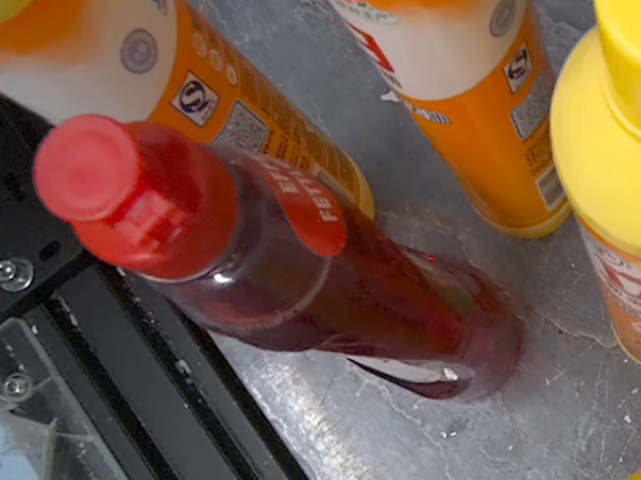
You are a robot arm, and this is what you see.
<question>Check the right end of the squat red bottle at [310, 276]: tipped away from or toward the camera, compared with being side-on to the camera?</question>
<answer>Away</answer>
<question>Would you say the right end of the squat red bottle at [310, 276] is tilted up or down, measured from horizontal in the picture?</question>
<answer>Down</answer>
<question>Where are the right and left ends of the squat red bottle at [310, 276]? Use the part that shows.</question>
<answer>[513, 374] and [39, 147]</answer>
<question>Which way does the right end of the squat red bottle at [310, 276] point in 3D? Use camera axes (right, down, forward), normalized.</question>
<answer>x=0.64, y=0.35, z=0.68</answer>
